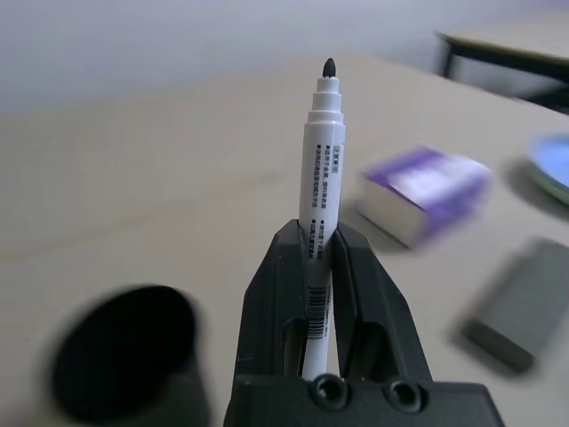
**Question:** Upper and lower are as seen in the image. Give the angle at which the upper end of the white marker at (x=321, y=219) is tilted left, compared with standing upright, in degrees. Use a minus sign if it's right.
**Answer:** 0

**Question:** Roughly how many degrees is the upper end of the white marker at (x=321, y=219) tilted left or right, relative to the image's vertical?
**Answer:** 1° right

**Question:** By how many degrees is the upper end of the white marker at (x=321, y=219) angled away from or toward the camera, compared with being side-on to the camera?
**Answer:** 12° toward

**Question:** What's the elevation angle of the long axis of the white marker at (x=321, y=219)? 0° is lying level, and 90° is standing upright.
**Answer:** 59°

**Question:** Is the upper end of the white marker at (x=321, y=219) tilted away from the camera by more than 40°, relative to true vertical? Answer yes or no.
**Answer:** no

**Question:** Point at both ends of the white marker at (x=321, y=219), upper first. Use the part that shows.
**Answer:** (x=324, y=59) and (x=317, y=380)

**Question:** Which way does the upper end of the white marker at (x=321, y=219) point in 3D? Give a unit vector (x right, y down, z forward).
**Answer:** [0.00, -0.99, -0.16]

